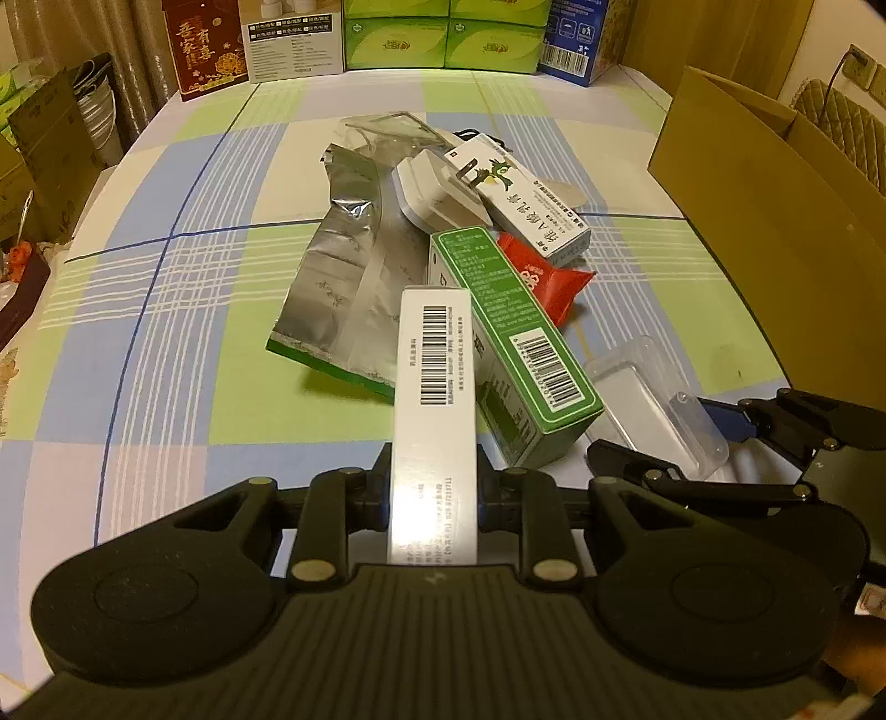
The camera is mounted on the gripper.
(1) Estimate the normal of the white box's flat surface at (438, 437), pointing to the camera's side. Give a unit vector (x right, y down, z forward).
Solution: (-0.04, -0.49, -0.87)
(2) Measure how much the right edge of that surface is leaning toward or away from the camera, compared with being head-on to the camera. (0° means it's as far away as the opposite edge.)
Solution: toward the camera by 3°
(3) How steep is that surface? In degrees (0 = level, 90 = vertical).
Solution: 7°
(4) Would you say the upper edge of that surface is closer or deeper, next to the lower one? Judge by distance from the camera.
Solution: deeper
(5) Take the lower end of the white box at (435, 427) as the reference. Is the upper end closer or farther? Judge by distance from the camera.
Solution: farther
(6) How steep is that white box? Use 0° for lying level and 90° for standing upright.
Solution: 2°
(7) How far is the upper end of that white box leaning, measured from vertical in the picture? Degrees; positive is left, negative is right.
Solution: -2
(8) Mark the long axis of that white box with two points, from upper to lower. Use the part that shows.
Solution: (440, 288) and (429, 565)
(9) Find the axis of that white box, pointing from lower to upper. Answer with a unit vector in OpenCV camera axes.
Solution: (0.03, -0.87, 0.49)
